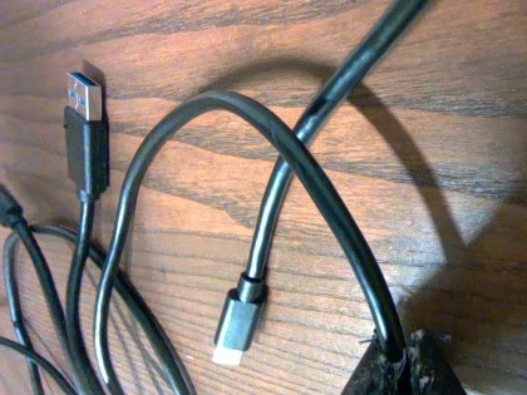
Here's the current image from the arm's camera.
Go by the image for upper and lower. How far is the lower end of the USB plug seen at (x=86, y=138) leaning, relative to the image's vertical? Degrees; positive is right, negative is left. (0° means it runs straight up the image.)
5
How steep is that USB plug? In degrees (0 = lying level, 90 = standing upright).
2 deg
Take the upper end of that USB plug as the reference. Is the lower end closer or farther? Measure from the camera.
Farther
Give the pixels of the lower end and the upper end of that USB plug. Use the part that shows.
(x=92, y=200) and (x=79, y=73)
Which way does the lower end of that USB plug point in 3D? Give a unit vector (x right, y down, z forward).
[-0.08, 0.92, 0.38]
